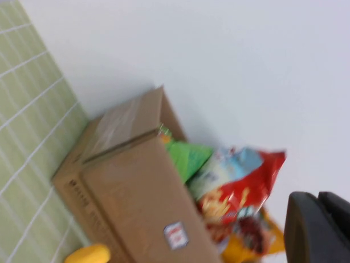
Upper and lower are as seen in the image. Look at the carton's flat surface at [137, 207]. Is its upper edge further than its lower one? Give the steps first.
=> Normal (right, down, forward): [-0.02, 0.37, -0.93]
Result: No.
